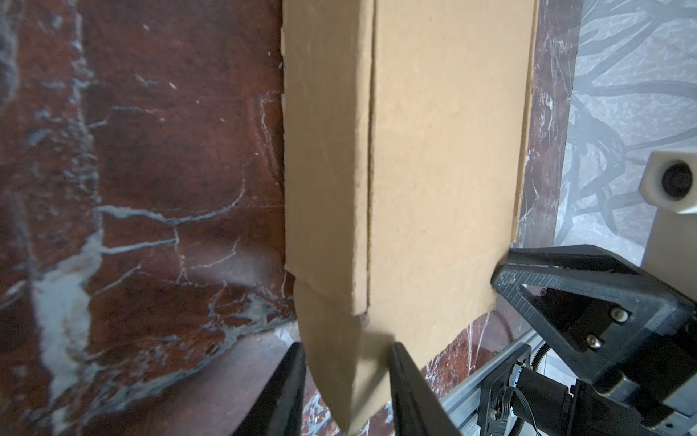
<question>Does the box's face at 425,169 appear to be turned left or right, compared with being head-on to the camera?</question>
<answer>Right</answer>
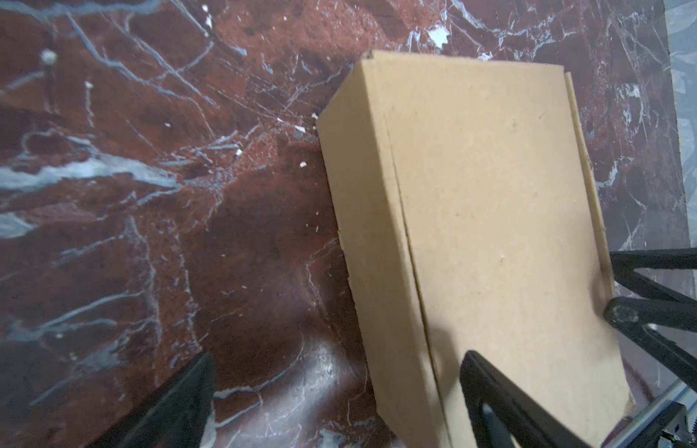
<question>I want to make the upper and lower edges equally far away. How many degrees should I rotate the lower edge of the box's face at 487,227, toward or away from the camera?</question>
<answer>Turn it 7 degrees away from the camera</answer>
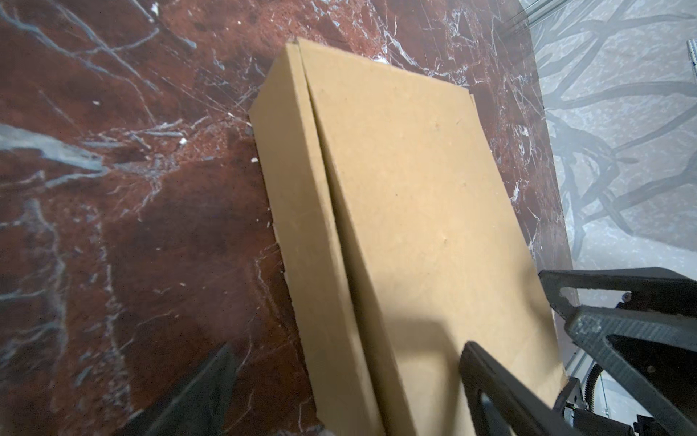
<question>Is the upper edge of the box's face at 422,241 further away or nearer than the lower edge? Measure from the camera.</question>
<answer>Further away</answer>
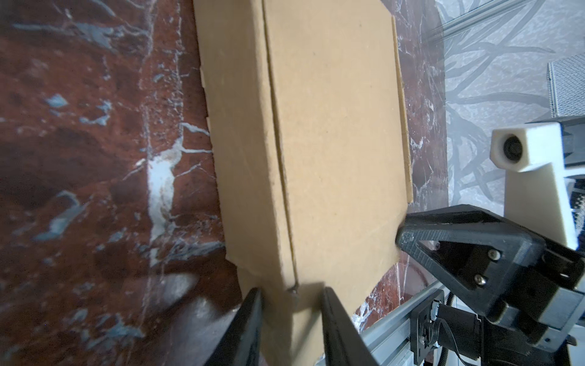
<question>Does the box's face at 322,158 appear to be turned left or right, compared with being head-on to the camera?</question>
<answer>Right</answer>
